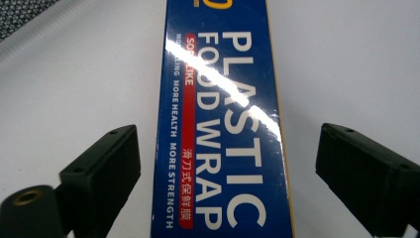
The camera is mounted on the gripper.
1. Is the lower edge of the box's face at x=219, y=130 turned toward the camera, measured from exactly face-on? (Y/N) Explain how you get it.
Normal (right, down, forward): x=-0.03, y=-0.32, z=-0.95
Result: Y
